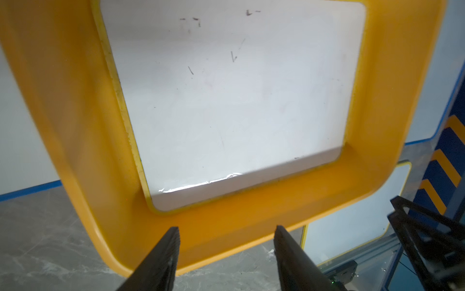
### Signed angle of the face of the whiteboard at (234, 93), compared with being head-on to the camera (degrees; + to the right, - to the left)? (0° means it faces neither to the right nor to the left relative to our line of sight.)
22

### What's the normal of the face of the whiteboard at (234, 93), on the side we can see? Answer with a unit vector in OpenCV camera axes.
(0.37, 0.36, -0.86)

